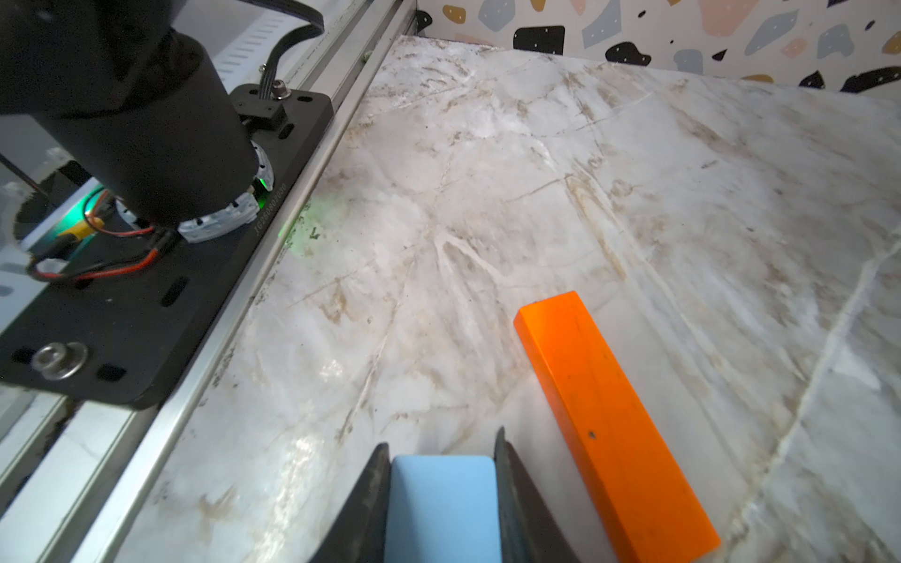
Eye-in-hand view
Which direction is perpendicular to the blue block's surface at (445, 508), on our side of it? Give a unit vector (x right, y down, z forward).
x=0.05, y=-0.61, z=-0.79
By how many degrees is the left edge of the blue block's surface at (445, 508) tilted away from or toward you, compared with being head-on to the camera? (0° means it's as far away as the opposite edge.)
Toward me by 2°.
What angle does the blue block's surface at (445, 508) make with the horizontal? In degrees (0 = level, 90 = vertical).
4°.
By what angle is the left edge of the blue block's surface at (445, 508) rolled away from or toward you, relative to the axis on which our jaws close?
Toward me by 2°.
